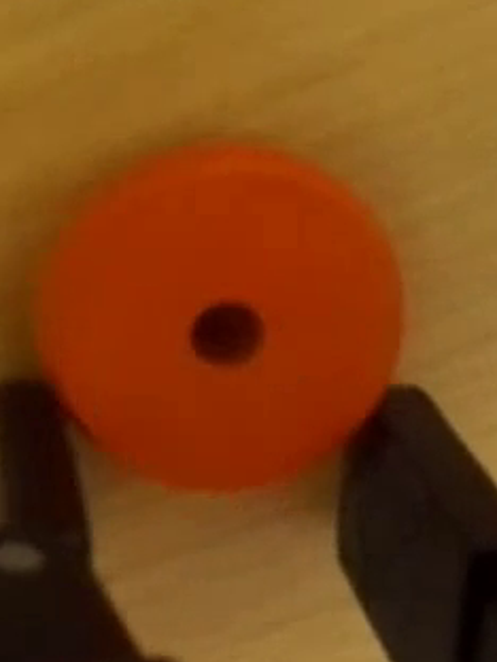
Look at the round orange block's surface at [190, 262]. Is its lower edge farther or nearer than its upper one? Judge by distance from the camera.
farther
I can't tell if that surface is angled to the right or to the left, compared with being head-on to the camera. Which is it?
right
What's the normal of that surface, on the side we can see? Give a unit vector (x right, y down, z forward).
x=0.21, y=0.27, z=-0.94
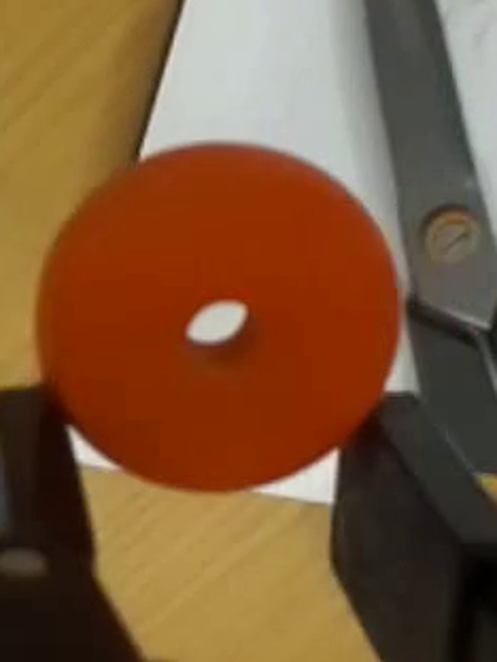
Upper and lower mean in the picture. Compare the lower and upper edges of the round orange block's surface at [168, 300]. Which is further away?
lower
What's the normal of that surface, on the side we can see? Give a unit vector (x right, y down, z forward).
x=0.12, y=0.18, z=-0.98
